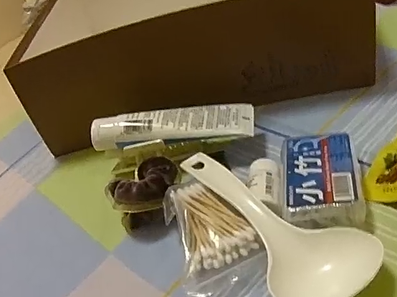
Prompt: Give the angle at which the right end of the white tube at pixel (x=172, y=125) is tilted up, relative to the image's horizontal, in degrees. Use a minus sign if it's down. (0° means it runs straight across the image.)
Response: 6

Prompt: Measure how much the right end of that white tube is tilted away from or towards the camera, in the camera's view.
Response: 8° towards

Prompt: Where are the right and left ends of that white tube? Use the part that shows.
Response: (x=253, y=119) and (x=90, y=134)

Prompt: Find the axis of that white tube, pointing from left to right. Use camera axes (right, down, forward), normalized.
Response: (0.99, -0.07, -0.08)

